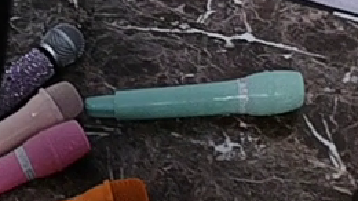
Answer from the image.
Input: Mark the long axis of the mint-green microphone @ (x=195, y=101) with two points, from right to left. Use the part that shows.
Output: (x=304, y=89) and (x=85, y=108)
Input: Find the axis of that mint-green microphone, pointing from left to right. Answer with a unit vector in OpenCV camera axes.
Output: [0.99, -0.06, -0.08]
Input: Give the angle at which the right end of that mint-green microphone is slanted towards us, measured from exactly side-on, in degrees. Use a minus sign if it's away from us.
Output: 3
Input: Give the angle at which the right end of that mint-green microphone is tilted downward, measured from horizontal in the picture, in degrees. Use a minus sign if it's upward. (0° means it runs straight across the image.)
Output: -5
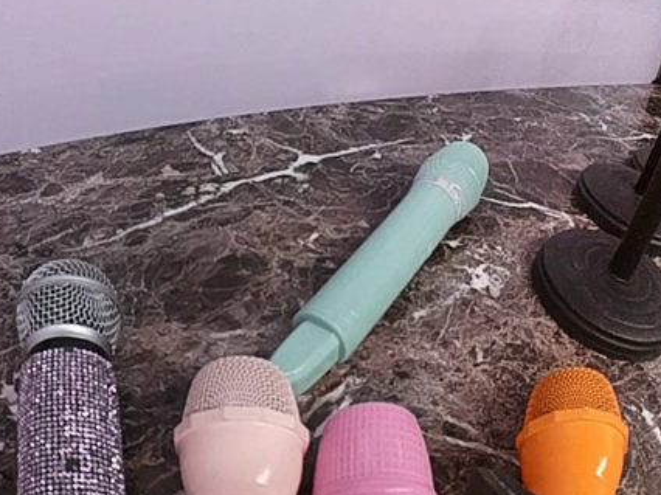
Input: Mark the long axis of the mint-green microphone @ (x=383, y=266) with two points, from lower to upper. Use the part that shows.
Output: (x=283, y=381) and (x=477, y=146)
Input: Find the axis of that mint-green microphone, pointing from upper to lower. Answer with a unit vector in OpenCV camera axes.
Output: [-0.53, 0.53, -0.66]
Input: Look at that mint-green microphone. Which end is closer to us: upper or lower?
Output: lower
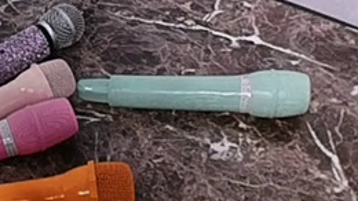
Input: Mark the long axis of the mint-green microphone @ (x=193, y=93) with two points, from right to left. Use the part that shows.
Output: (x=310, y=96) and (x=77, y=88)
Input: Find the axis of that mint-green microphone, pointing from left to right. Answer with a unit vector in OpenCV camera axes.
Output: [1.00, 0.06, -0.07]
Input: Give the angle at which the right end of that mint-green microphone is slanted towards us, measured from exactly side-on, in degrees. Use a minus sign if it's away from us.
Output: 3
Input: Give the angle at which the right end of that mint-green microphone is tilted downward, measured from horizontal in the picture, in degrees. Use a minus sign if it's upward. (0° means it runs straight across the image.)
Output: 2
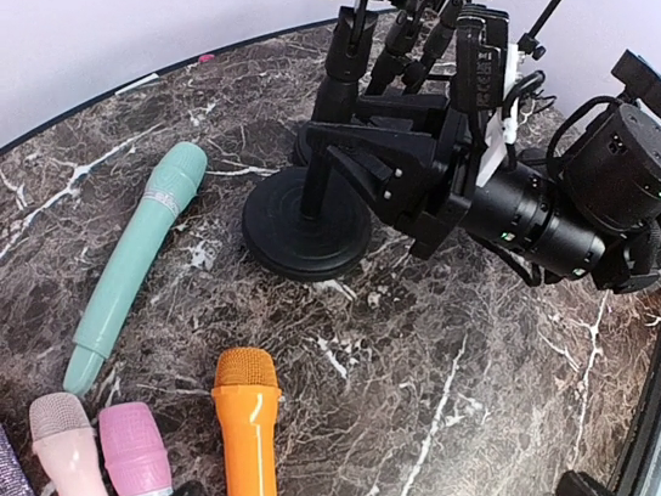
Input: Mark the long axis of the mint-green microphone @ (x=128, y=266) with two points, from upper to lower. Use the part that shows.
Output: (x=197, y=146) and (x=74, y=393)
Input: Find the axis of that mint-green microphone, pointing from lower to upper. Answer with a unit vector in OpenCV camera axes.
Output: [0.27, -0.82, 0.50]
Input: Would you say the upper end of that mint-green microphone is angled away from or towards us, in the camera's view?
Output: away
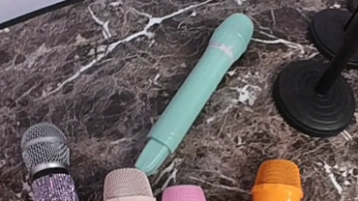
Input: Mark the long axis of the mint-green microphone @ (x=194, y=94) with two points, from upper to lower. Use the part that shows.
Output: (x=247, y=17) and (x=141, y=170)
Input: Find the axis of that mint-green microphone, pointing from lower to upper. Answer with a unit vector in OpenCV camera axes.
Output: [0.53, -0.74, 0.41]
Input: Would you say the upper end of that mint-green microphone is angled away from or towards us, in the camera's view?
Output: away
